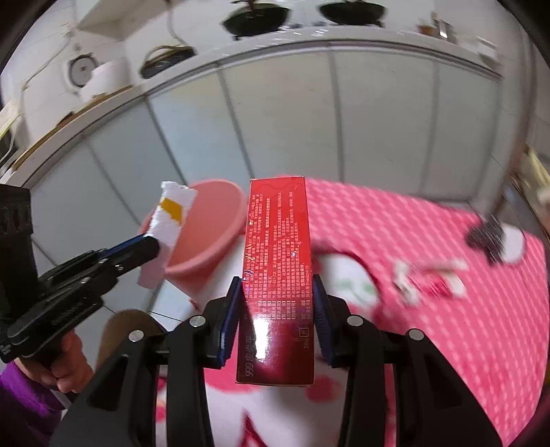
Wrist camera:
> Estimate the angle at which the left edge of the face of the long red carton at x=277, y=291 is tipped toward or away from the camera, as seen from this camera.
6 deg away.
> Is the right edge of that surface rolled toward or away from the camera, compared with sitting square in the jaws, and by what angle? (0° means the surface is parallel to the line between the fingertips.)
7 deg toward.
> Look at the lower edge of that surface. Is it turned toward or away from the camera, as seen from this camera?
Toward.
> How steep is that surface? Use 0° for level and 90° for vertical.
14 deg.
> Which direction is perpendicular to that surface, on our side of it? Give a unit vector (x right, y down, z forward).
[-0.11, -0.51, -0.86]
